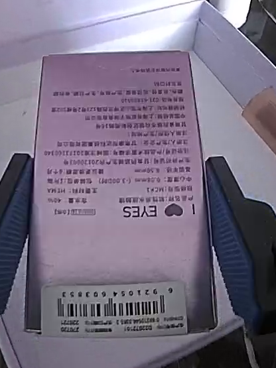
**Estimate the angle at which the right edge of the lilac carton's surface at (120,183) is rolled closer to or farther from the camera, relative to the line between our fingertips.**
1 deg closer to the camera

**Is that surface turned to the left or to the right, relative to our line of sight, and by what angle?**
1 deg to the right

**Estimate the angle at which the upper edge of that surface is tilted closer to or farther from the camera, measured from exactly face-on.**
17 deg farther from the camera

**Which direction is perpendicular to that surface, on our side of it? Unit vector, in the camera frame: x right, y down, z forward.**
[0.05, -0.30, -0.95]

